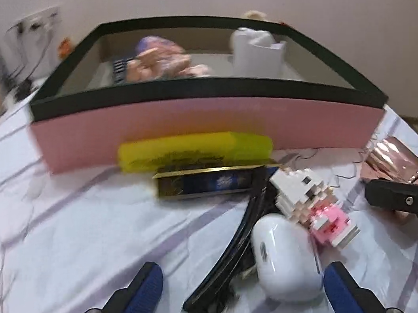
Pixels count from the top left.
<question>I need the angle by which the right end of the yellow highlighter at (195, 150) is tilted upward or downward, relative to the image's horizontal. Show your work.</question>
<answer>Ends: right (272, 145); left (118, 158)
Result: 5° upward.</answer>
